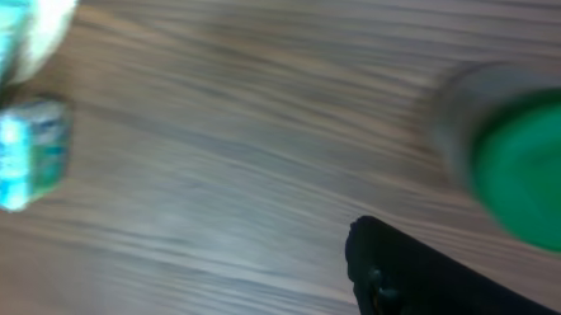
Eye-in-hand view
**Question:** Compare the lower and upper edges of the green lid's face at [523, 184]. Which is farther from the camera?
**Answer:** lower

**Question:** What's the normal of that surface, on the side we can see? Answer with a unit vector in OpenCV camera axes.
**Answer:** [-0.14, 0.36, -0.92]

